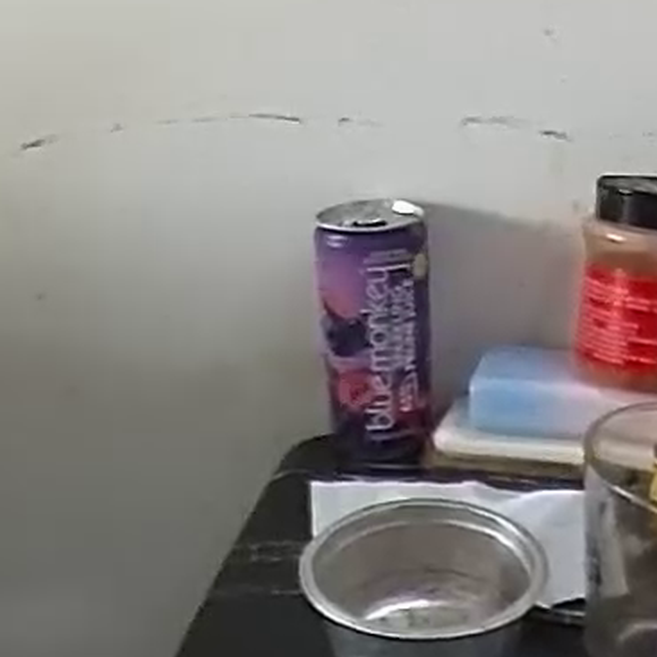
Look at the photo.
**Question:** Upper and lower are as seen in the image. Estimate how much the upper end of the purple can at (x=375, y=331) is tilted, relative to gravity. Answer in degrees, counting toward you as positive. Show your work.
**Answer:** Ends: upper (x=369, y=199); lower (x=381, y=465)
Axis, lower to upper (right, down, forward): x=-0.07, y=-0.92, z=-0.38
Up: x=-0.09, y=-0.91, z=-0.40
Result: -1

